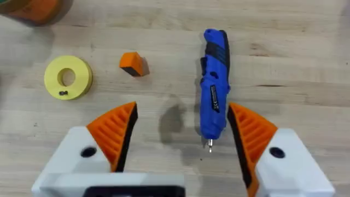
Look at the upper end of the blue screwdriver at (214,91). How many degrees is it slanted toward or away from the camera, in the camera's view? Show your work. Ends: upper (218,29); lower (210,152)
Axis, lower to upper (right, down, forward): [0.08, -0.99, 0.10]
Result: Away from the camera by 10°
